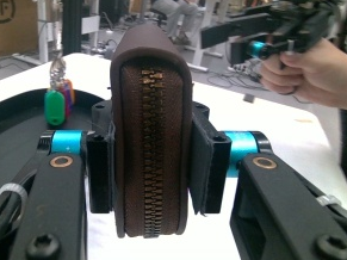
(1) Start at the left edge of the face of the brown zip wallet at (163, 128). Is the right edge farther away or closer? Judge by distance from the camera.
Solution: Farther away
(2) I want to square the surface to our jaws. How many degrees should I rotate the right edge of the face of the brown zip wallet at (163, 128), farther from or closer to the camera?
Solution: Turn it closer to the camera by 1°
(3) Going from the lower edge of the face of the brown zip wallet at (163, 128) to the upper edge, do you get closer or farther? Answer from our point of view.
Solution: Closer
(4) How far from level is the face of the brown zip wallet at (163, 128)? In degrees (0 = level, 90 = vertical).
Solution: 77°
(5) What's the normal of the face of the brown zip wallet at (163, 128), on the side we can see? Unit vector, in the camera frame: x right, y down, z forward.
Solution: x=0.19, y=0.33, z=-0.93
